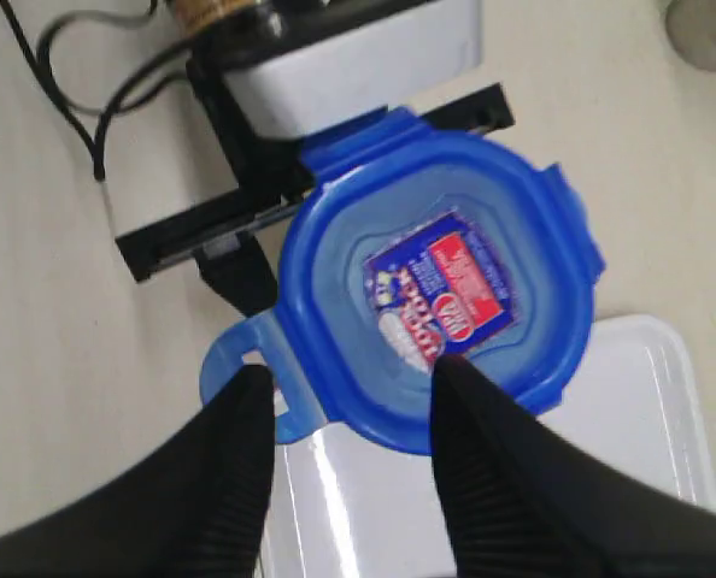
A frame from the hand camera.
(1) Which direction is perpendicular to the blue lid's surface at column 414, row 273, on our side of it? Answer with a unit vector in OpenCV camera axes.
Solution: (0.16, -0.04, -0.99)
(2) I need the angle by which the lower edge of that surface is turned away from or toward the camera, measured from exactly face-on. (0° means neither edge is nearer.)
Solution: 4° toward.
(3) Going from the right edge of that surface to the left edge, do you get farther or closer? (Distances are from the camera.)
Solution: Closer.
